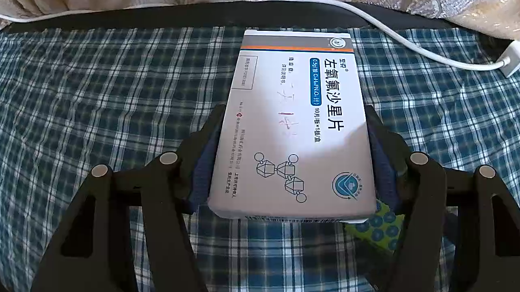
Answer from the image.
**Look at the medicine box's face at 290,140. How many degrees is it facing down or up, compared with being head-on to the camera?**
Up by 22 degrees.

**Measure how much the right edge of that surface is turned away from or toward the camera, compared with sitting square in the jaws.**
0 degrees.

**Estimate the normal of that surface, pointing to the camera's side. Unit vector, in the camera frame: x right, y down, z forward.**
[-0.09, -0.36, -0.93]

